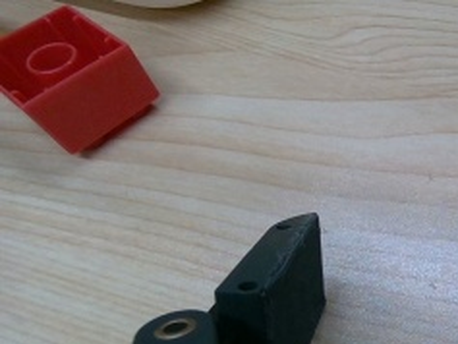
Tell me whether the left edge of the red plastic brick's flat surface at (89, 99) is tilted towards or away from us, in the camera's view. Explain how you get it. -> Normal (right, down, forward): [0.60, 0.51, -0.62]
Result: Towards.
